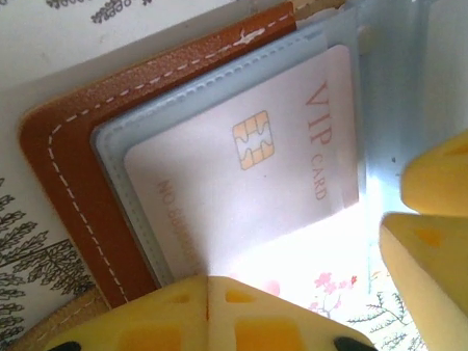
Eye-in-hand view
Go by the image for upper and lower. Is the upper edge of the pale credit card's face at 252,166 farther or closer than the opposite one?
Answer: closer
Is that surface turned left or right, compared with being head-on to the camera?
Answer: right
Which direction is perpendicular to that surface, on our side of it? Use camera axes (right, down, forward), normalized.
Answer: [0.55, 0.39, -0.74]
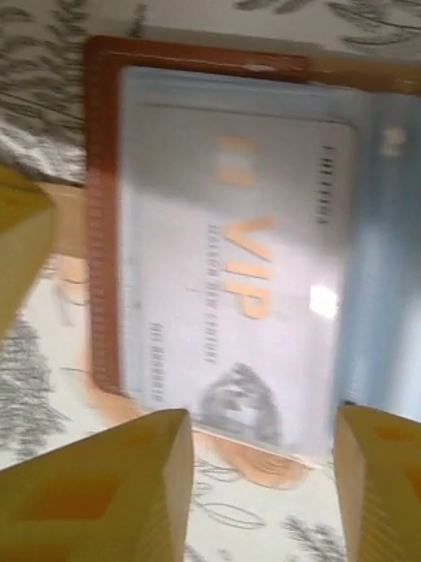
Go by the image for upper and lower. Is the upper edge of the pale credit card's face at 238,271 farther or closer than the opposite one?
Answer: closer
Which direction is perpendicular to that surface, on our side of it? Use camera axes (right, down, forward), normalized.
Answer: [-0.44, 0.38, -0.81]
